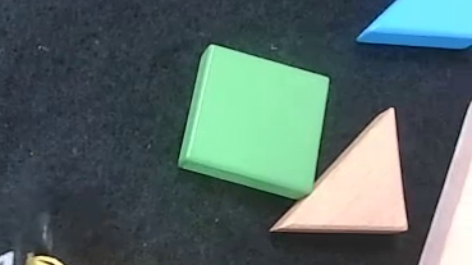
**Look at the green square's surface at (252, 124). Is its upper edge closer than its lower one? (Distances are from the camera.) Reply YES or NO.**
NO

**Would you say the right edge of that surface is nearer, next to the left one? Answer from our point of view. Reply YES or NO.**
NO

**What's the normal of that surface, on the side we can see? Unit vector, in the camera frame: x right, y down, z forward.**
[0.35, -0.29, -0.89]

